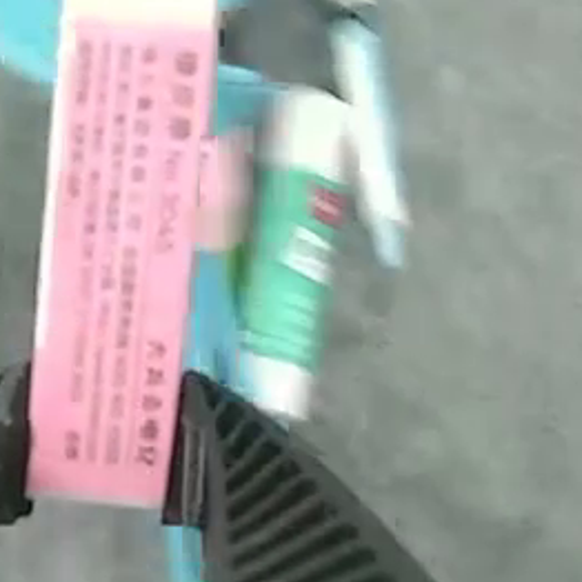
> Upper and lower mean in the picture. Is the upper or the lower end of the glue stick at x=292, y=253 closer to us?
the lower end
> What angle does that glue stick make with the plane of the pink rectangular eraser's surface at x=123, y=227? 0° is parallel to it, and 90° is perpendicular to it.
17°
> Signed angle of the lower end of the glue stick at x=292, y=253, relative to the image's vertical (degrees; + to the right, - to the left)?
-7
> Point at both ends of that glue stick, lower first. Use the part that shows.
x=272, y=417 and x=313, y=88
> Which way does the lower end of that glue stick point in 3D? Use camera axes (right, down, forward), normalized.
x=-0.12, y=0.98, z=-0.14
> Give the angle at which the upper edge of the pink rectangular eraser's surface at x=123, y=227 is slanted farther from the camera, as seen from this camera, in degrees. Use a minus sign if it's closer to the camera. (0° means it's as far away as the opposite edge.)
-6
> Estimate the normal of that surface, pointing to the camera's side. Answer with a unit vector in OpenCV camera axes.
x=0.13, y=0.17, z=-0.98
